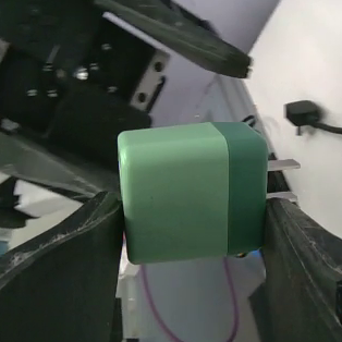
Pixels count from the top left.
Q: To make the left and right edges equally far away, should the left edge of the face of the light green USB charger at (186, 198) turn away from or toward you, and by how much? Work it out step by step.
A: Normal (right, down, forward): [0.08, 0.26, -0.96]
Result: turn it 7 deg away from me
